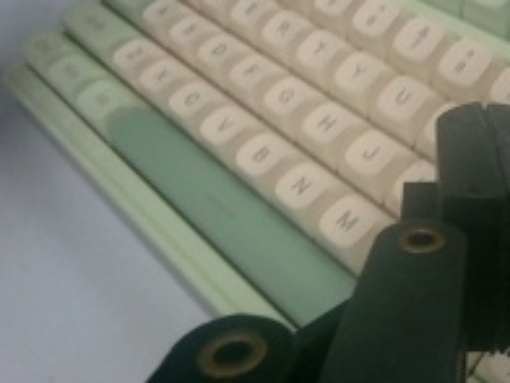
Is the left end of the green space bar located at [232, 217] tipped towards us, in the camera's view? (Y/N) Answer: N
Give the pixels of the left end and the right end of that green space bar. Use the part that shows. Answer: [120, 114] and [334, 310]
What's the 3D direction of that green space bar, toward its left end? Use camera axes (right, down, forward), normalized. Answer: (-0.57, -0.50, 0.65)
